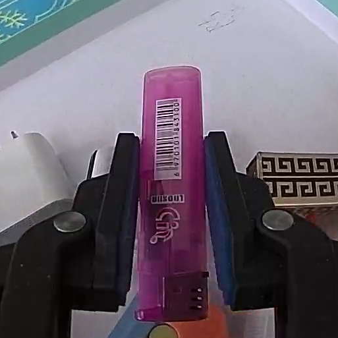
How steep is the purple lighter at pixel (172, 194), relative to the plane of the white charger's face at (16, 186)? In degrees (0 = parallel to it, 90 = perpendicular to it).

5 degrees.

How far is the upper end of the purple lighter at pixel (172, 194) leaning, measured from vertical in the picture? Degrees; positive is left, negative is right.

1

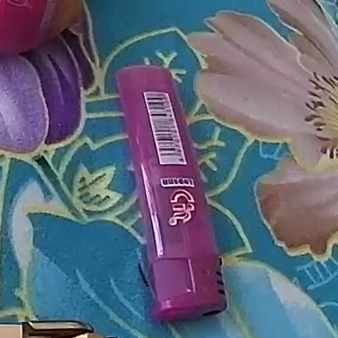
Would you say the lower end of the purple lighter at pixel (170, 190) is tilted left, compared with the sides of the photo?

No.

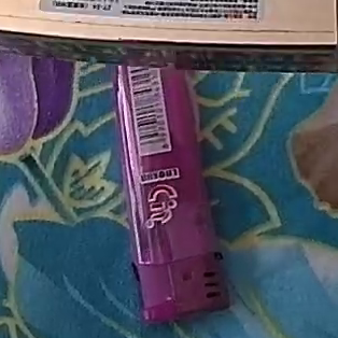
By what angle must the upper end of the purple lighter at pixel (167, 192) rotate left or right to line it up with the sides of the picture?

Turn it 8 degrees right.

